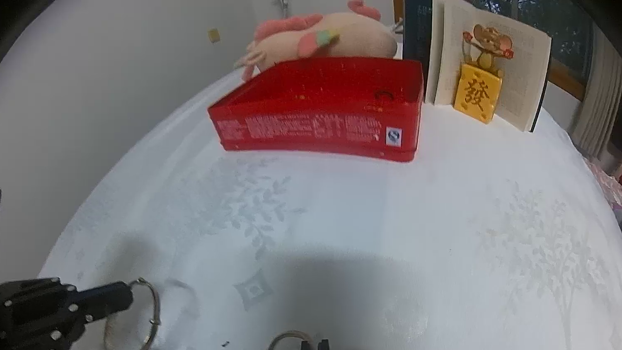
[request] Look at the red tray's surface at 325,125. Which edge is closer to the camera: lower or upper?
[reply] upper
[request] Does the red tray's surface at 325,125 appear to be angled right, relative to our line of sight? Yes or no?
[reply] no
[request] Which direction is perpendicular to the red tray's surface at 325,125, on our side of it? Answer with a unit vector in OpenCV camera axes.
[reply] (-0.35, 0.59, -0.73)
